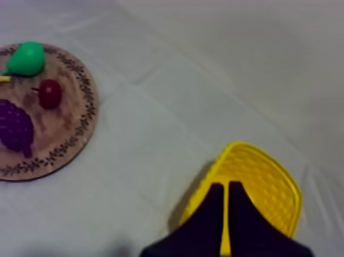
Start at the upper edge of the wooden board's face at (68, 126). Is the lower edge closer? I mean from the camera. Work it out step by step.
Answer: Normal (right, down, forward): x=0.29, y=-0.55, z=-0.78
Result: Yes.
